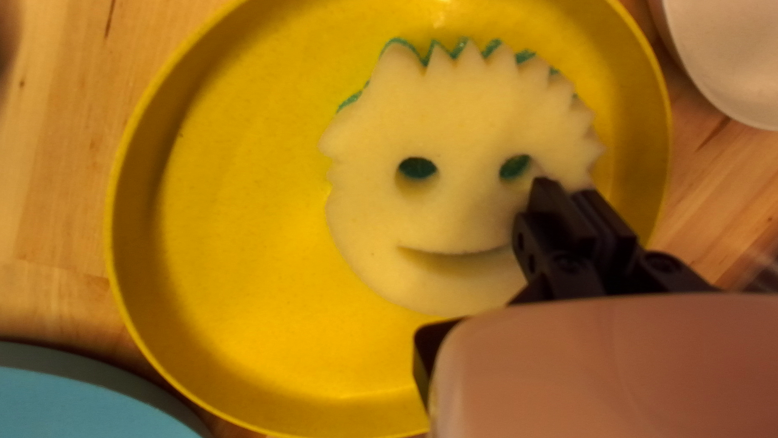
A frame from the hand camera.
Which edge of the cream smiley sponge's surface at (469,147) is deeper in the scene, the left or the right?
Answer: Right.
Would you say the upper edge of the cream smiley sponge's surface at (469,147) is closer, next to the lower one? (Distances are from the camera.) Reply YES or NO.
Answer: YES
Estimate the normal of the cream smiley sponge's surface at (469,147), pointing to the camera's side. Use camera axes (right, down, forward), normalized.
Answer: (0.10, 0.47, -0.88)
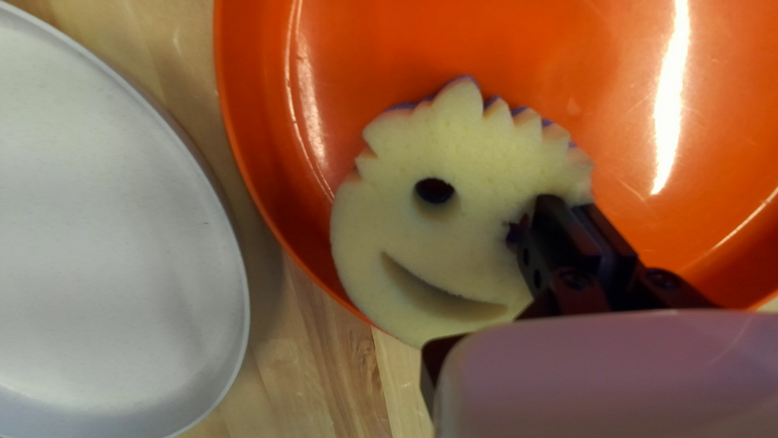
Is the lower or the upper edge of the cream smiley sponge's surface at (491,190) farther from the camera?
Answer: Lower.
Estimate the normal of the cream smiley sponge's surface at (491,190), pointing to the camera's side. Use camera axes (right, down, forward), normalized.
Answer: (-0.20, 0.37, -0.91)
